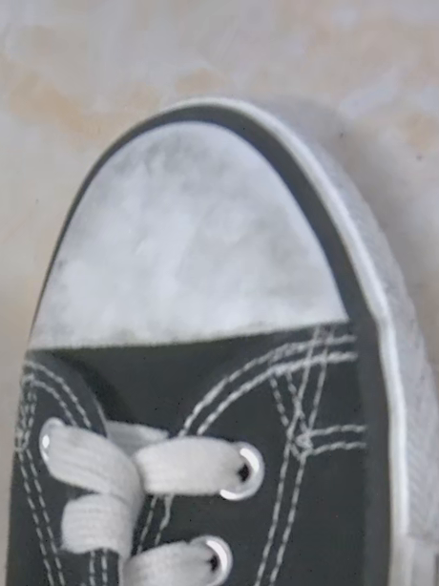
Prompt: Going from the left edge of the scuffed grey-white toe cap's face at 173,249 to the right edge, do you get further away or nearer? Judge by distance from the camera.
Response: Nearer

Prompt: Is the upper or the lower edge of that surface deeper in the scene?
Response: The upper edge

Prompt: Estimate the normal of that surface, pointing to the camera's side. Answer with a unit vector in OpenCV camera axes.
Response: (-0.39, -0.39, -0.83)

